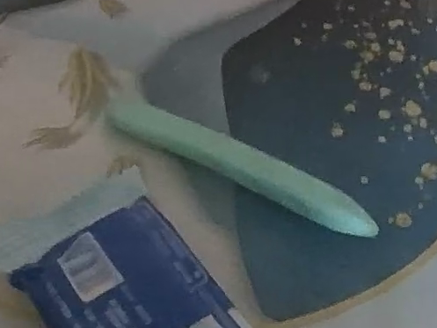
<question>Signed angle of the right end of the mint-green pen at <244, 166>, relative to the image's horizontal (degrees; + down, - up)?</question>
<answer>25</answer>
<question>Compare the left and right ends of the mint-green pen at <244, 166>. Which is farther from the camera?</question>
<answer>Left</answer>
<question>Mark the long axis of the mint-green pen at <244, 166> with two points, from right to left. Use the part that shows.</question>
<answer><378, 231> and <110, 103></answer>
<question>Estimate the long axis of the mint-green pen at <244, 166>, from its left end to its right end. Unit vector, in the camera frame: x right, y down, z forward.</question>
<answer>(0.84, 0.40, -0.37)</answer>
